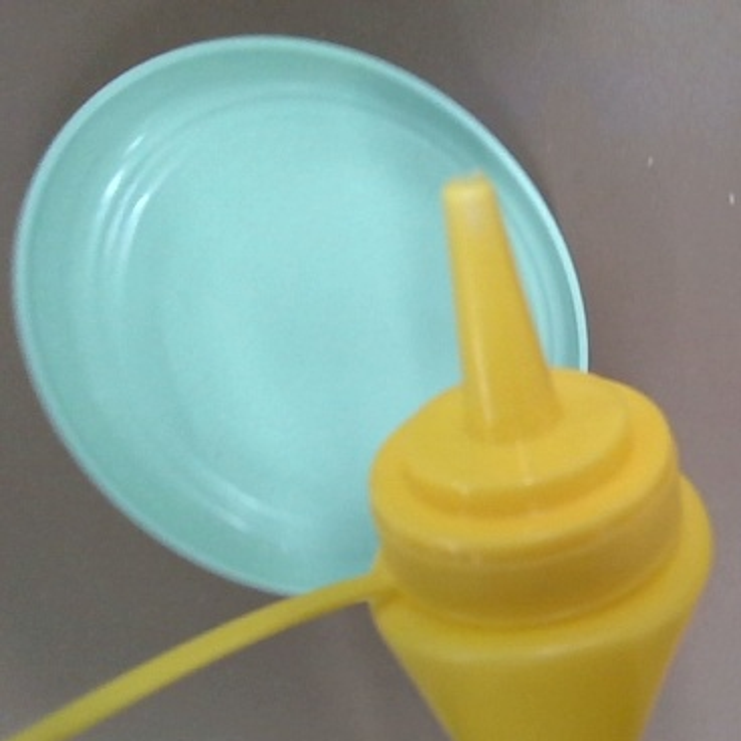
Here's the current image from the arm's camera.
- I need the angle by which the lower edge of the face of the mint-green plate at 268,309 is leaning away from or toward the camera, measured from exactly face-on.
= away from the camera by 12 deg
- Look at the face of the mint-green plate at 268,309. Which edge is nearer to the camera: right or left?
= the right edge
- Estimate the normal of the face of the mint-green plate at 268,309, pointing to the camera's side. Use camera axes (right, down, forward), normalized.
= x=-0.28, y=0.25, z=-0.93
